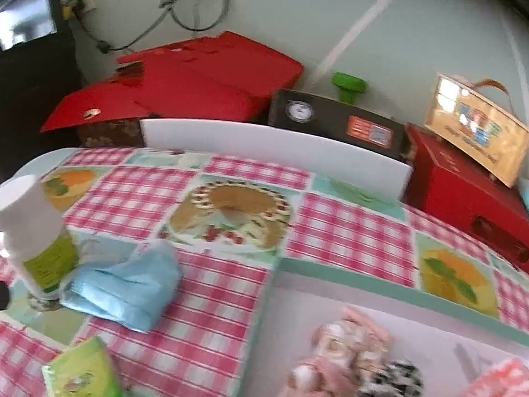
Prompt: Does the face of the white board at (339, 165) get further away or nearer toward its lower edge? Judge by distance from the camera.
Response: Further away.

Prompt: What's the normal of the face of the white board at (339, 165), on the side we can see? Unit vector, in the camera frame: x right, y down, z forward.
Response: [-0.25, 0.33, -0.91]

